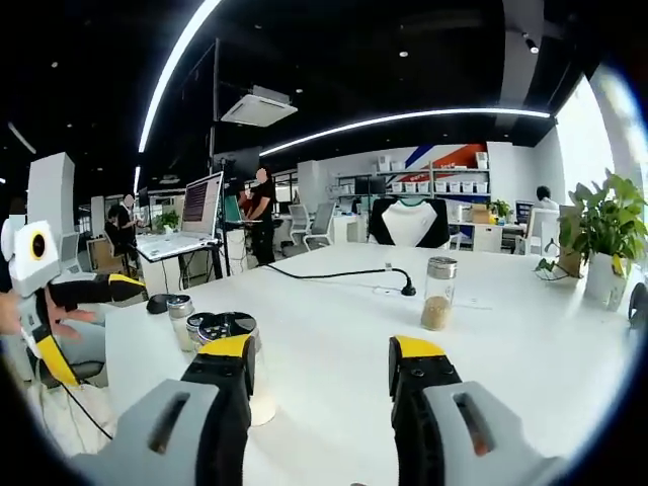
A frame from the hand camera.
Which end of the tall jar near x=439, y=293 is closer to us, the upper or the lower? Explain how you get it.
Ends: upper x=442, y=256; lower x=434, y=329
Axis, lower to upper (right, down, forward): x=-0.07, y=-0.98, z=-0.16
Result: upper
